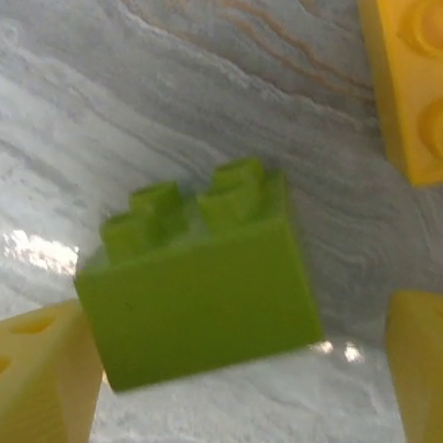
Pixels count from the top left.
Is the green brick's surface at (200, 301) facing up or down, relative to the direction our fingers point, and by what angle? 18° up.
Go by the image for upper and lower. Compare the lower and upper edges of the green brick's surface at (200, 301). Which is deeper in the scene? The lower edge.
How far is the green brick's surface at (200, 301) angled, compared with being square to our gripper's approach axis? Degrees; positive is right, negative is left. -4
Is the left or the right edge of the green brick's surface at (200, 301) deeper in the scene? The left edge.
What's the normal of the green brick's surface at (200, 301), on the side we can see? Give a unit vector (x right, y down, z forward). (-0.10, 0.31, -0.95)
